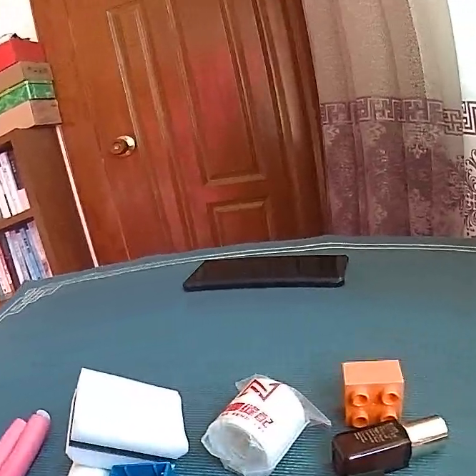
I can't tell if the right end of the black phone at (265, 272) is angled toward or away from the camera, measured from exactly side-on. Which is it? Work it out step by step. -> Ends: right (348, 271); left (182, 277)
Axis, left to right (right, down, forward): (0.94, -0.08, -0.33)
Result: toward the camera
